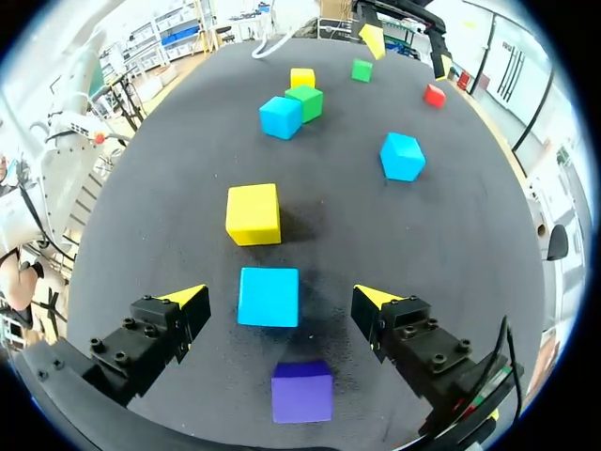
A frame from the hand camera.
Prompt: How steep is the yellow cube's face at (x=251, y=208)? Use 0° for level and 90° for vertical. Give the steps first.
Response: Normal (right, down, forward): [0.02, -0.42, -0.91]
Up: [0.02, -0.41, -0.91]
Result: 1 degree

